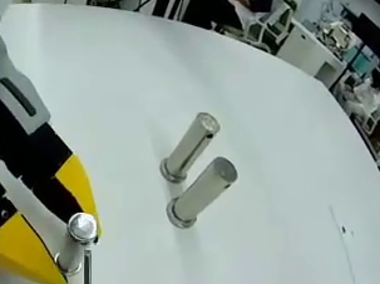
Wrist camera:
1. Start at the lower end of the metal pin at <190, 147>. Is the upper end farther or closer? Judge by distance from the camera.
Closer
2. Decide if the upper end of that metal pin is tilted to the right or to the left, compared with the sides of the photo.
To the right
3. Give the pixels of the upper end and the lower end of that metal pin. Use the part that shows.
<212, 116> and <166, 178>
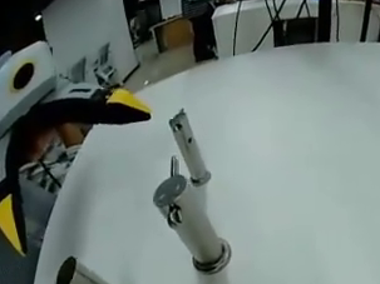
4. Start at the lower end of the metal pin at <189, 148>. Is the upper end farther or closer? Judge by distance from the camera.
Closer
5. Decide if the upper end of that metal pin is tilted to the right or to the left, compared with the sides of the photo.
To the left
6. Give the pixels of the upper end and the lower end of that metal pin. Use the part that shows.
<175, 113> and <203, 184>
